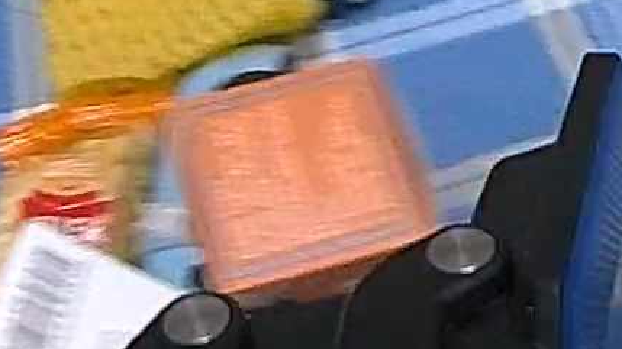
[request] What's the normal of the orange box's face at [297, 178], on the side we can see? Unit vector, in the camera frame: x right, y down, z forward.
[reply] [-0.13, -0.34, -0.93]
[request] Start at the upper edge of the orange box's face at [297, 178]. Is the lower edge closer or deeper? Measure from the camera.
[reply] closer
